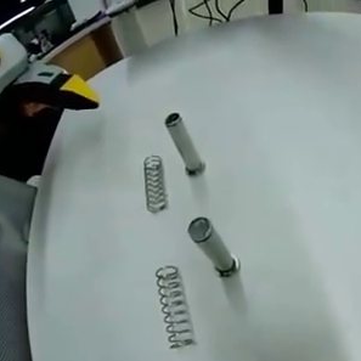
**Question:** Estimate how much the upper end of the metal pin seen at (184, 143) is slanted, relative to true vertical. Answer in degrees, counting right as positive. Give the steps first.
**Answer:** Ends: upper (169, 114); lower (198, 173)
Axis, lower to upper (right, down, forward): x=-0.36, y=-0.56, z=-0.75
Up: x=-0.36, y=-0.60, z=-0.72
Result: -1

